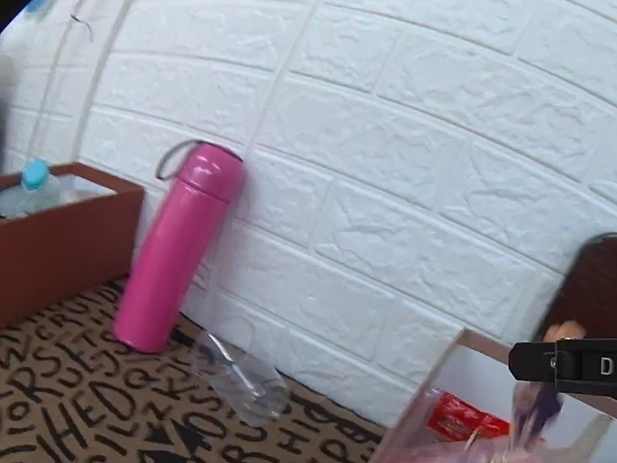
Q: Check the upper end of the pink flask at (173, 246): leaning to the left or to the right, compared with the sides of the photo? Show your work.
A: Ends: upper (227, 150); lower (132, 349)
Result: To the right
